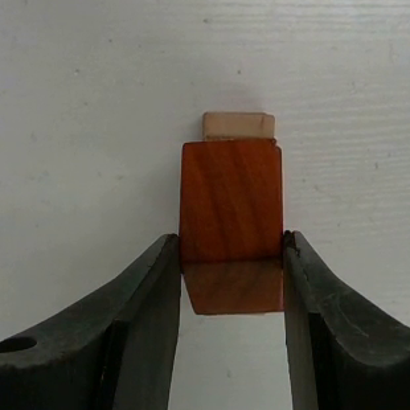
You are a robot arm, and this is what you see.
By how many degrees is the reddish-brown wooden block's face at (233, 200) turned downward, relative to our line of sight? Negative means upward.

-16

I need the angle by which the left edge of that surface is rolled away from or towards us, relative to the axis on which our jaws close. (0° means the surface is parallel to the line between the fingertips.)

0 degrees

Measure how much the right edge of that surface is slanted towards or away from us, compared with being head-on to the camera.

3 degrees towards

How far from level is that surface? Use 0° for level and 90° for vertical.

27 degrees

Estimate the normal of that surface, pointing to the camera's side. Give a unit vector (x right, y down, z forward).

(-0.10, -0.26, -0.96)

